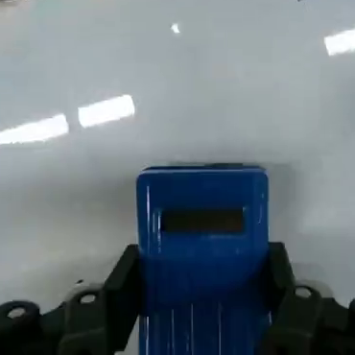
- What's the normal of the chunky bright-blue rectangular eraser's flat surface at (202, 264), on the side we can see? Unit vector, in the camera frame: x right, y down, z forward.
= x=-0.13, y=0.10, z=-0.99
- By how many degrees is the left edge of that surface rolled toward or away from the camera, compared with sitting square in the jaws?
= 1° toward
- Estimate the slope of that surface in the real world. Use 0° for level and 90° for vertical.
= 10°
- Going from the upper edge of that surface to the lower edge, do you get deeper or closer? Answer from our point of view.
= Deeper
